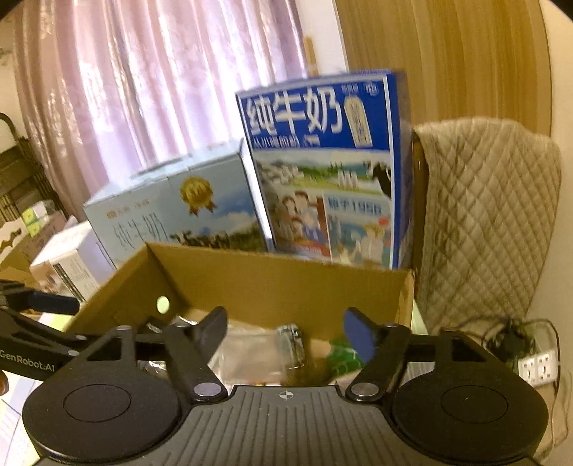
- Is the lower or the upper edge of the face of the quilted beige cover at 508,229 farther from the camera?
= The lower edge.
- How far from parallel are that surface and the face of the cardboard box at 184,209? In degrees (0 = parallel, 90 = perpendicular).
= 10 degrees.
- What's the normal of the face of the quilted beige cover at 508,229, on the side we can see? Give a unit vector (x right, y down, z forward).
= (0.00, 0.39, -0.92)
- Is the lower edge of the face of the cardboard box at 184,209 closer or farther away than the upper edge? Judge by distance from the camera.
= Farther away.
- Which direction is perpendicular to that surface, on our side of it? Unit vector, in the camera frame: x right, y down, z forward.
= (0.10, 0.52, -0.85)
